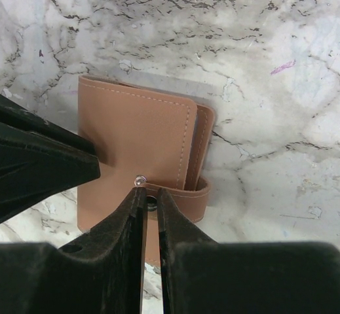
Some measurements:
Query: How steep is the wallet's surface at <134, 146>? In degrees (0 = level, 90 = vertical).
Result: 3 degrees
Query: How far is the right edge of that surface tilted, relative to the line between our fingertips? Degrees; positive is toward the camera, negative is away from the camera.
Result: 24
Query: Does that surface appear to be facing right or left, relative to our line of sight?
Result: left
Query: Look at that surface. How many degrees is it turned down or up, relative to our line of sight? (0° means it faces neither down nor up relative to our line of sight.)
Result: down by 19 degrees
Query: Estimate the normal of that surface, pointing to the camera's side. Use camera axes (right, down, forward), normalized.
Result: (-0.38, 0.31, -0.87)
